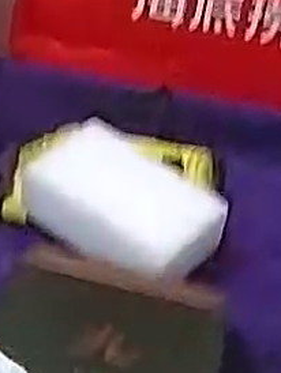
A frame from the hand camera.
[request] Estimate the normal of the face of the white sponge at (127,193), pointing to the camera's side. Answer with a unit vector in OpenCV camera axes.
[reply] x=0.14, y=-0.70, z=-0.70
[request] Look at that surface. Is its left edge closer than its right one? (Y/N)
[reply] Y
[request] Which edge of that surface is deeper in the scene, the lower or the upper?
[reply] the upper edge
